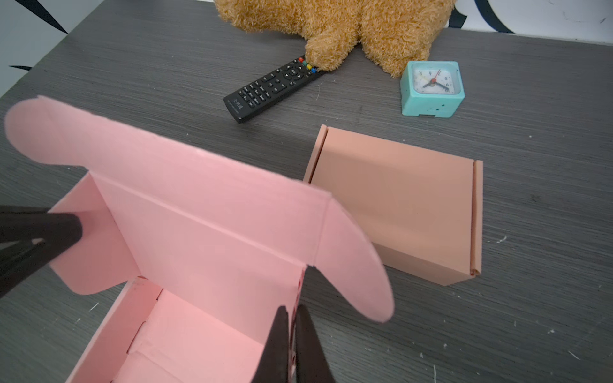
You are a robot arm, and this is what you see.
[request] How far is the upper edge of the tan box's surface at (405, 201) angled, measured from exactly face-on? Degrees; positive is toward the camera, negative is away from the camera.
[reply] -24
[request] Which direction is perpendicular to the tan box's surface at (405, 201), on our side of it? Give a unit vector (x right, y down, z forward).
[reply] (-0.03, -0.42, -0.91)
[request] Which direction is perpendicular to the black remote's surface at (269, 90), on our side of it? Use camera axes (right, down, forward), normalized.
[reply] (0.05, -0.44, -0.90)
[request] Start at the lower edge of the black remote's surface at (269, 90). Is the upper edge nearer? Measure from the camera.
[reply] nope
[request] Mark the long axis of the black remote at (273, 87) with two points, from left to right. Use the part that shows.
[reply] (230, 113) and (319, 59)
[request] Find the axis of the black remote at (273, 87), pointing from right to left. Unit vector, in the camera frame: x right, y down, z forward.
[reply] (-0.75, 0.57, -0.32)
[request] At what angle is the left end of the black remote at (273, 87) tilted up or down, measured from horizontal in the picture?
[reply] 31 deg down
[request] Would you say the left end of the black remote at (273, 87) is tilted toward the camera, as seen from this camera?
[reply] yep
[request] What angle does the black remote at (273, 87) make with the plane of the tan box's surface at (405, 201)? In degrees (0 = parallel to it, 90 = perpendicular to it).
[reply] 4 deg
